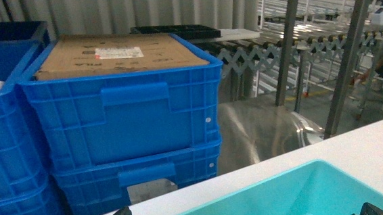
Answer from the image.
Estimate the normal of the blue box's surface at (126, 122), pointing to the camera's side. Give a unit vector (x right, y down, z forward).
(0.30, 0.37, -0.88)

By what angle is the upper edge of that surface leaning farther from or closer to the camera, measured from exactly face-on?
25 degrees closer.

